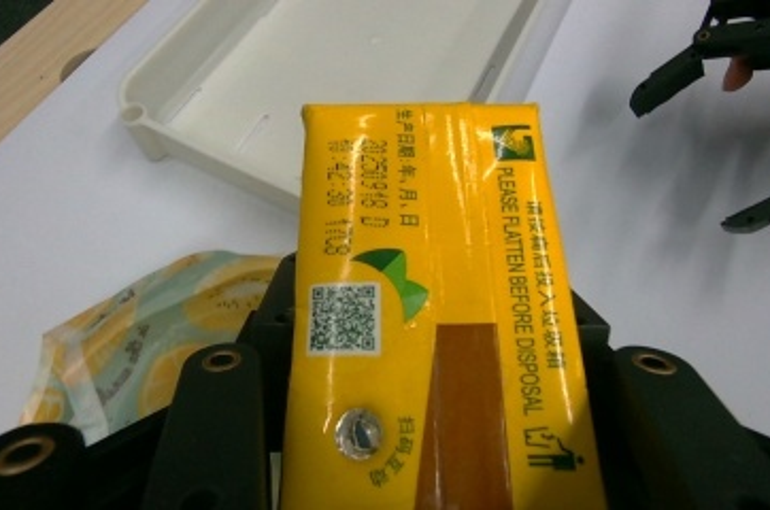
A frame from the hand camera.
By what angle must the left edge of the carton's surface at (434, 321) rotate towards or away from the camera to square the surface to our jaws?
0 degrees.

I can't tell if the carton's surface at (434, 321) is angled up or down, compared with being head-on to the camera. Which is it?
Up.

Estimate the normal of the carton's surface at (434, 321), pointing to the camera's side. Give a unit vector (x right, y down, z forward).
(0.04, -0.35, -0.94)

